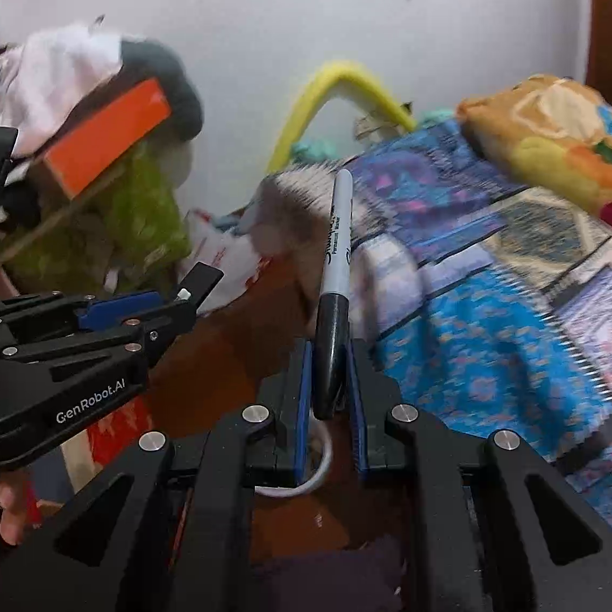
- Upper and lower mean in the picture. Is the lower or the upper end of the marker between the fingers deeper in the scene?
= upper
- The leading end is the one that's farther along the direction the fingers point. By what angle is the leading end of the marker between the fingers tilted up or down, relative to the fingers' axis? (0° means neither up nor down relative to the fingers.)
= up by 38 degrees
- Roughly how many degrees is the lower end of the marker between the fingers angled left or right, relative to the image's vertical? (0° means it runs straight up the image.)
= left by 5 degrees
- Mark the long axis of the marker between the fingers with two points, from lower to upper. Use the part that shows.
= x=323, y=419 and x=344, y=169
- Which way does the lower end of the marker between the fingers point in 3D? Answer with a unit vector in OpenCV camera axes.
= [-0.12, 0.86, -0.50]
